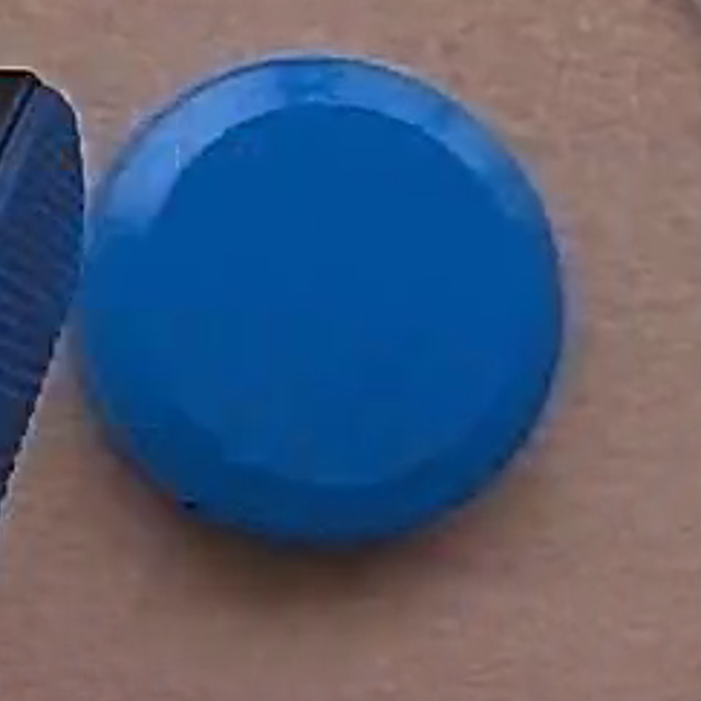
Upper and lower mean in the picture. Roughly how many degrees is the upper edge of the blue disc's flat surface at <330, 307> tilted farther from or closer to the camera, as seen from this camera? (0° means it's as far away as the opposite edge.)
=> farther by 6 degrees
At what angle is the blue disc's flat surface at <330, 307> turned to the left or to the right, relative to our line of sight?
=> right by 16 degrees
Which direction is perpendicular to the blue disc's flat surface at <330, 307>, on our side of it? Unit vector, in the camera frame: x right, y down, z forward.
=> (0.28, -0.08, -0.96)
